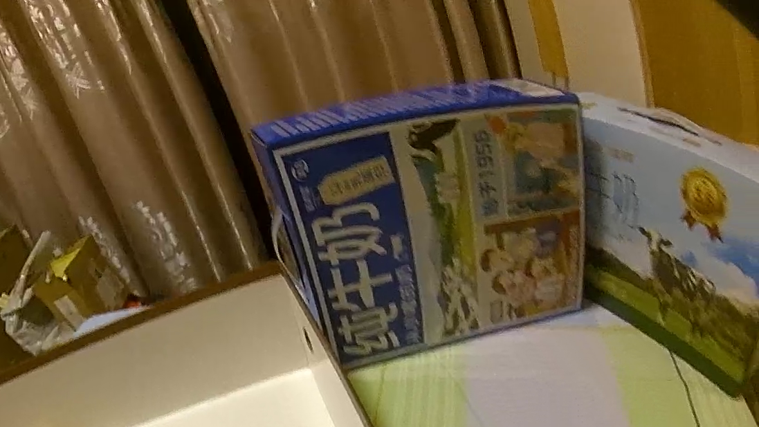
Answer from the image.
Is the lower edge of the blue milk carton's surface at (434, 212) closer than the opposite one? No.
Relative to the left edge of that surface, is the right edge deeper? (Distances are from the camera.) Yes.
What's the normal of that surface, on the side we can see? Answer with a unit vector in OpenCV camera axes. (0.32, 0.32, -0.89)
